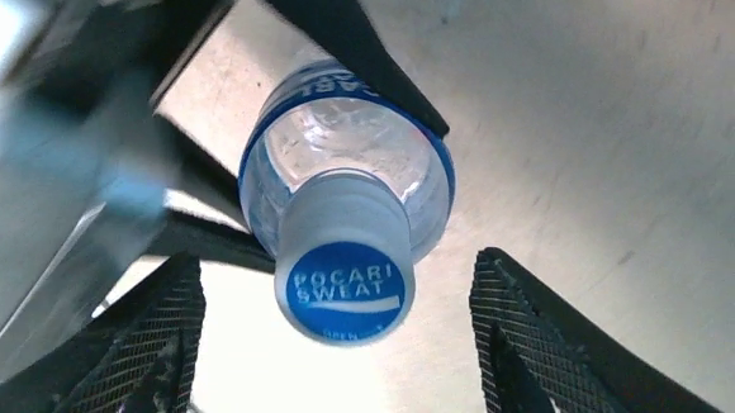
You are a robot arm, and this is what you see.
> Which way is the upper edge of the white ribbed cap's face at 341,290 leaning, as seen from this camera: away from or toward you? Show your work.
Normal (right, down, forward): [0.08, 0.31, -0.95]
Result: Toward me
